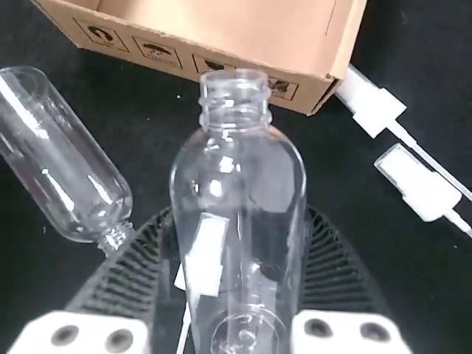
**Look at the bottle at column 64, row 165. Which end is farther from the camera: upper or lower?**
the upper end

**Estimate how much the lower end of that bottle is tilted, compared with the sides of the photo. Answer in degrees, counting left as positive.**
-32

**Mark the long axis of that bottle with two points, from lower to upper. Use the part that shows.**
column 117, row 249 and column 4, row 68

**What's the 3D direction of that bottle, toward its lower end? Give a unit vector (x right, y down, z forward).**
[0.56, 0.82, -0.07]

